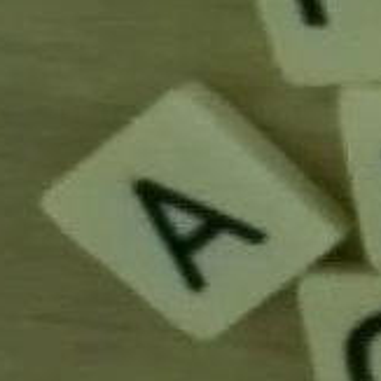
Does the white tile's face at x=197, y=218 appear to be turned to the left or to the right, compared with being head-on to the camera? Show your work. Normal (right, down, forward): x=-0.50, y=0.39, z=-0.77
Result: left
